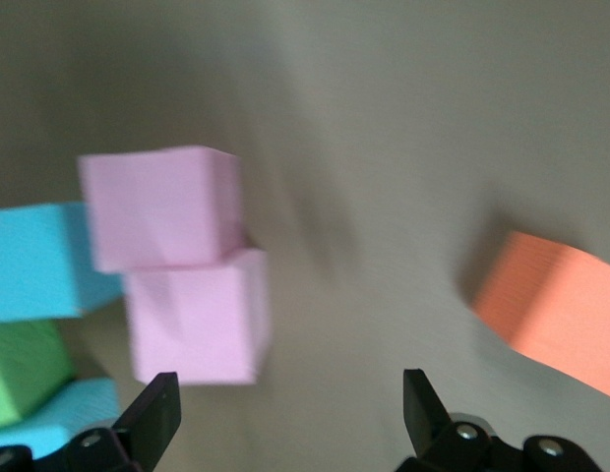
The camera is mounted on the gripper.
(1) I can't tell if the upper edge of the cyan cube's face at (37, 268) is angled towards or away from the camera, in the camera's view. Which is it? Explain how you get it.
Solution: Normal (right, down, forward): x=-0.08, y=0.11, z=-0.99
Result: Towards.
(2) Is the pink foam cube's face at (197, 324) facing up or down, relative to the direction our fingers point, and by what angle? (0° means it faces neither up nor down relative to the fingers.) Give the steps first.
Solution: Normal (right, down, forward): x=-0.06, y=0.12, z=-0.99
Fingers: x=0.02, y=-0.11, z=0.99
Result: 0°.
